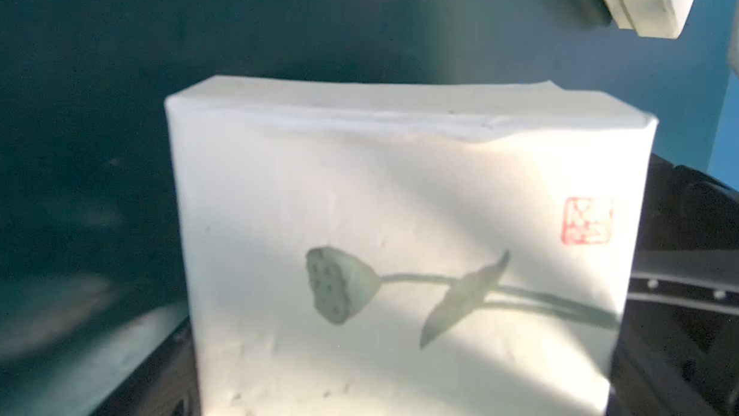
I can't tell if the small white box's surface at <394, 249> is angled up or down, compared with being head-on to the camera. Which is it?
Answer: down
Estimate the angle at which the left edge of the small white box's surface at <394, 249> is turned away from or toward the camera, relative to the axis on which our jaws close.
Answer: 1° away
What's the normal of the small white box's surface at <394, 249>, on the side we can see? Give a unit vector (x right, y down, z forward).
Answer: [-0.06, 0.48, -0.88]
